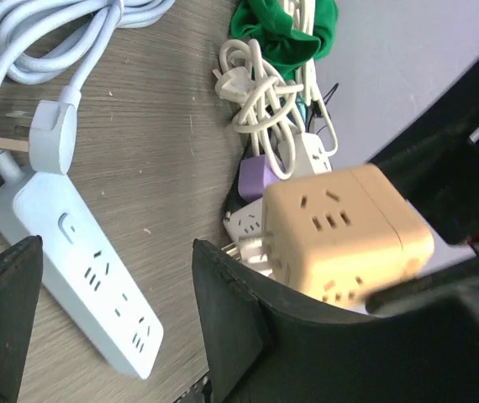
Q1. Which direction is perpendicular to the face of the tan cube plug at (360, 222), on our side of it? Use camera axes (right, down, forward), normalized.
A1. (0.01, -0.63, -0.77)

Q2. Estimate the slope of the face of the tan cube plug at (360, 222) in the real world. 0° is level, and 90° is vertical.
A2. 72 degrees

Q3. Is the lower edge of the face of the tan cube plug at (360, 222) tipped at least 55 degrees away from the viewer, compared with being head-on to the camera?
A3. no

